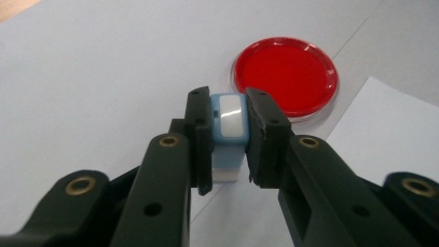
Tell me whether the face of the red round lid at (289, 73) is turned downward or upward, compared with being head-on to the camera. Up
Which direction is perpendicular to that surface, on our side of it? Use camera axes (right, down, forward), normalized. (-0.04, -0.49, -0.87)
